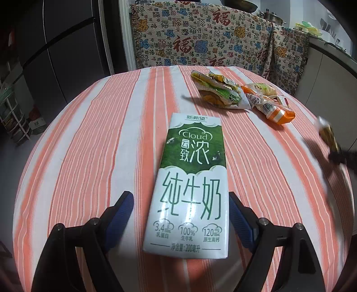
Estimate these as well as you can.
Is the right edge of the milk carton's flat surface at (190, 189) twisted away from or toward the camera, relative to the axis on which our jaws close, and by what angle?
Away by 1°

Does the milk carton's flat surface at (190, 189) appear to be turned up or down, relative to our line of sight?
Up

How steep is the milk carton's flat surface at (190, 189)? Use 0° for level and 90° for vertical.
2°

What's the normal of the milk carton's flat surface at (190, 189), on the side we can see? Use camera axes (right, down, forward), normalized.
[0.03, -0.66, -0.75]

